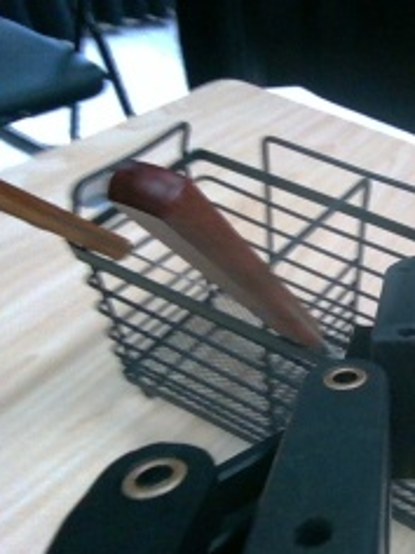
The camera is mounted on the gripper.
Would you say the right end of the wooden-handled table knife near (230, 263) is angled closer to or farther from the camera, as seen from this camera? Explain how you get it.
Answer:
Ends: right (323, 350); left (125, 164)
Axis, left to right (right, down, forward): (0.46, 0.41, 0.79)
Result: farther from the camera
